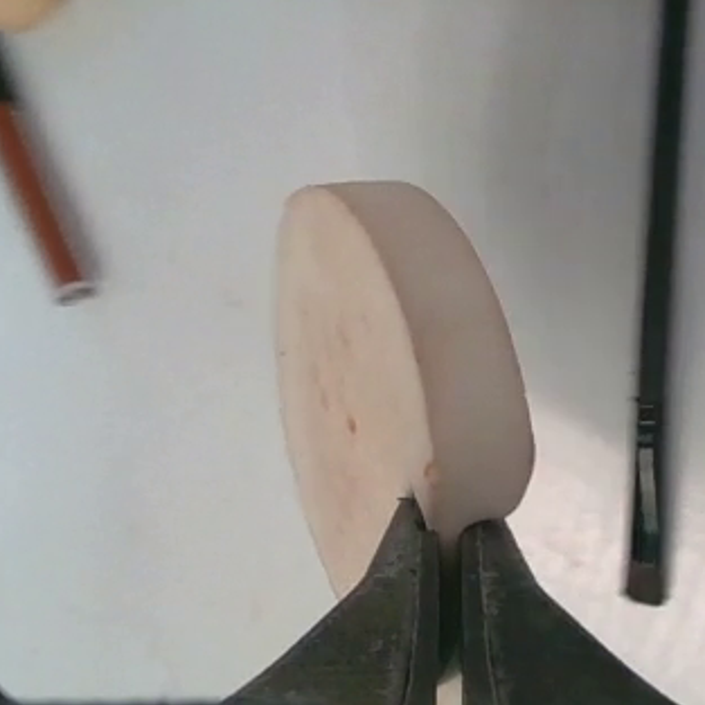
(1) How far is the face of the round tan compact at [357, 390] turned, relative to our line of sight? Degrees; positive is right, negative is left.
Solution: -71
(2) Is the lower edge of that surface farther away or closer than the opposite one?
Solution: farther away
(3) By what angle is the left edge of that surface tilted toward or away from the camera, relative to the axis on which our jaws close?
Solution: 63 degrees away
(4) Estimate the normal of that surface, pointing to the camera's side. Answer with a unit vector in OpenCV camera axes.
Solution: (-0.93, 0.17, -0.32)
